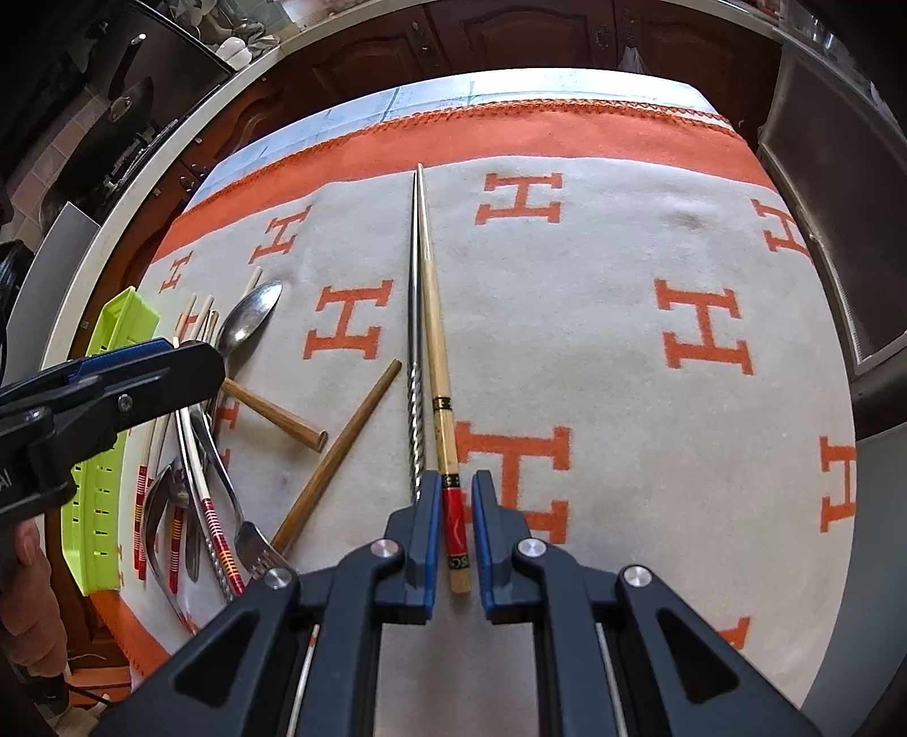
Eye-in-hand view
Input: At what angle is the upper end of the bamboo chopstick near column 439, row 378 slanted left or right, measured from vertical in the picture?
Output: 6° left
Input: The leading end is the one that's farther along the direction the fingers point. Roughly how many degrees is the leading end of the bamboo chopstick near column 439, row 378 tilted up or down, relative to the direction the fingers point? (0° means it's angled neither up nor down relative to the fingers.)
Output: 55° up
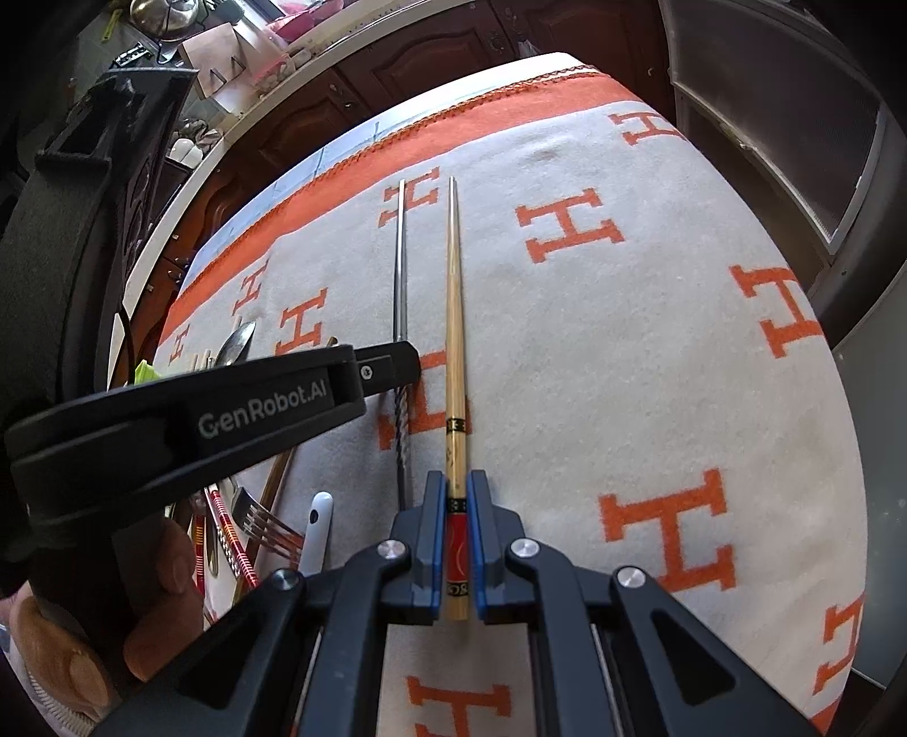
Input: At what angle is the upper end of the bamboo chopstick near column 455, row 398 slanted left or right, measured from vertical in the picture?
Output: 1° left
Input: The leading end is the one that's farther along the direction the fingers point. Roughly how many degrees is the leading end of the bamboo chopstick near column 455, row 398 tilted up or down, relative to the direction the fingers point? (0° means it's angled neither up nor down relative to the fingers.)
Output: 51° up
